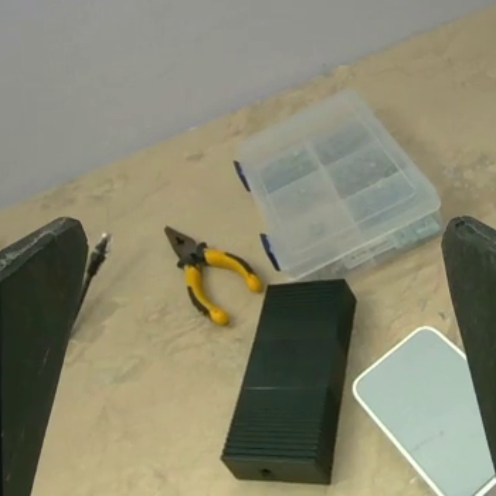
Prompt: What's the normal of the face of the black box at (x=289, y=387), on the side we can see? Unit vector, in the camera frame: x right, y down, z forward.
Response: [-0.39, -0.65, -0.65]

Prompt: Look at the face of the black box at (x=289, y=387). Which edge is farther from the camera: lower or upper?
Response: upper

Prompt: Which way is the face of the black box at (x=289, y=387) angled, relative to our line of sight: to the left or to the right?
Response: left

